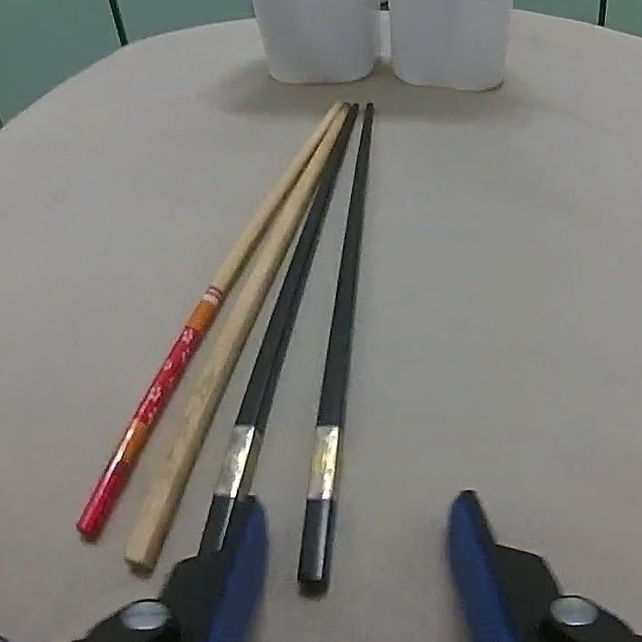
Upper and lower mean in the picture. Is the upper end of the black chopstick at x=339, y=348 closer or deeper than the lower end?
Deeper
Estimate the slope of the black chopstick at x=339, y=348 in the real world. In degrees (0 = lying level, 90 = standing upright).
0°
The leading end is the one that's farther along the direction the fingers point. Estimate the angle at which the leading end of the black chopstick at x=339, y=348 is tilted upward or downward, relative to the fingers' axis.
Up by 35°
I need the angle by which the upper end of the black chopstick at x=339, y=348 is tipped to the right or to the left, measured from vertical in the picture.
Right by 7°
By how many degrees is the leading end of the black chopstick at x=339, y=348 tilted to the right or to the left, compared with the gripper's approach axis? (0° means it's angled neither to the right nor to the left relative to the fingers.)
Right by 5°
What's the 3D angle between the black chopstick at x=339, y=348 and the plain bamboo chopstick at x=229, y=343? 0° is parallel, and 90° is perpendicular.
7°
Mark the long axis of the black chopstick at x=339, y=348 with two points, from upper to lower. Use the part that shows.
x=370, y=103 and x=311, y=594
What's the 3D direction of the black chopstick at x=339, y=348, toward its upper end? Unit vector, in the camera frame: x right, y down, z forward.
[0.11, -0.71, 0.69]
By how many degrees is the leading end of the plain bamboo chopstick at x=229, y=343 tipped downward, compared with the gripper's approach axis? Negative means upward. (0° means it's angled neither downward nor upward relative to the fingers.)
-36
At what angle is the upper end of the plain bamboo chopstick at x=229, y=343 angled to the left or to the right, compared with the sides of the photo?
Right by 24°
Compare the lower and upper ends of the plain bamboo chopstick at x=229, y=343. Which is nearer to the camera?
Lower
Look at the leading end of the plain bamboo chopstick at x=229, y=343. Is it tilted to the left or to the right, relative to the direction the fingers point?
Right
